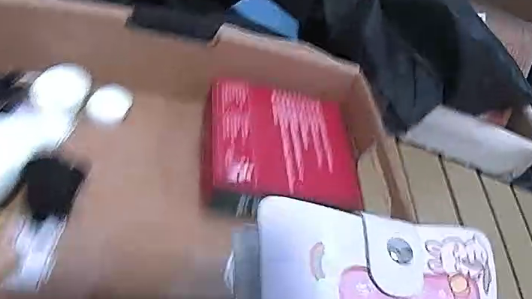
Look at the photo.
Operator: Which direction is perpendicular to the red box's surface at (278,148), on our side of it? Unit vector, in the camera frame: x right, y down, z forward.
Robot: (0.36, -0.64, -0.68)
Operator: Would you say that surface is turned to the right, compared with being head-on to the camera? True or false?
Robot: true
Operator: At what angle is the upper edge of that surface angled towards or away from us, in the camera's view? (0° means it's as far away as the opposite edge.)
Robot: 44 degrees away from us
